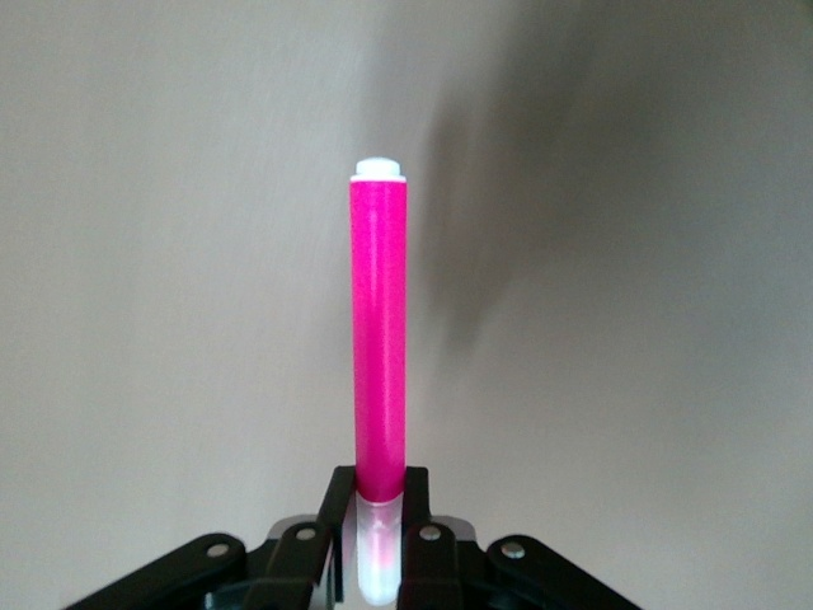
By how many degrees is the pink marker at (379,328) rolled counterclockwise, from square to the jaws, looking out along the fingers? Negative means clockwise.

-2

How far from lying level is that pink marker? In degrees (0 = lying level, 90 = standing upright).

6 degrees

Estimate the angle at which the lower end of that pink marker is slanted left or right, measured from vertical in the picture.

0 degrees

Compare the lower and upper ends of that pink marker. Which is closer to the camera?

Upper

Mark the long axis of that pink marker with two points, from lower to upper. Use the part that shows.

(380,502) and (379,158)

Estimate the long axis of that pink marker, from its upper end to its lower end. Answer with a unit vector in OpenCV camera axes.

[-0.01, 0.96, 0.29]

